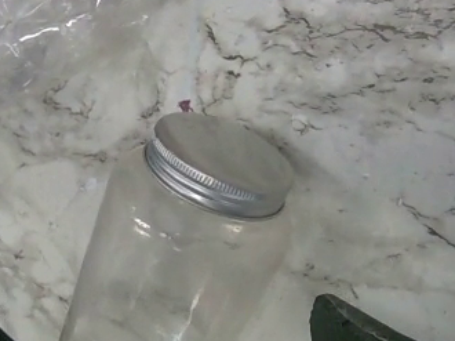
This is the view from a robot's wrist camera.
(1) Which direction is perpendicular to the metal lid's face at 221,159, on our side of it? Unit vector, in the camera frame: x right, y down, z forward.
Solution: (0.41, -0.82, -0.39)
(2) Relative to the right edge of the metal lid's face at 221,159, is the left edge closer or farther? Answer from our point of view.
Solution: closer
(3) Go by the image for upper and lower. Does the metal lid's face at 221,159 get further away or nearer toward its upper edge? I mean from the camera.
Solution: further away
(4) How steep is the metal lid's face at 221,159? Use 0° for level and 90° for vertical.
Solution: 88 deg
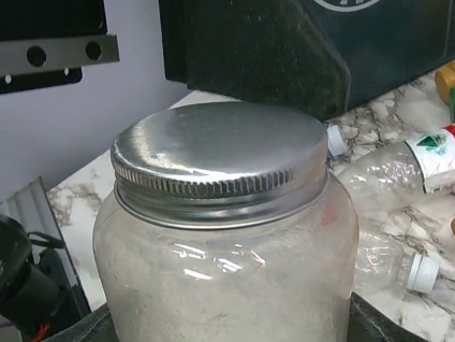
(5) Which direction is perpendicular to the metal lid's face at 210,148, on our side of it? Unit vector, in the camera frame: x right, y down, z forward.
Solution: (-0.06, -0.90, -0.42)
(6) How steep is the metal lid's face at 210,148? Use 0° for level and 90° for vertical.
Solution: 24 deg
